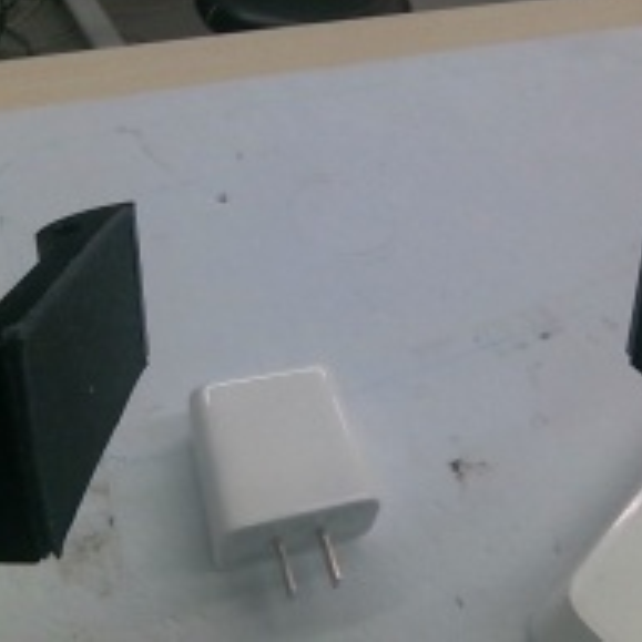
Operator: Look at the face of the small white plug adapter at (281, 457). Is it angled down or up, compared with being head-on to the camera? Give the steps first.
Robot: Normal (right, down, forward): x=0.10, y=-0.63, z=-0.77
Result: Up.
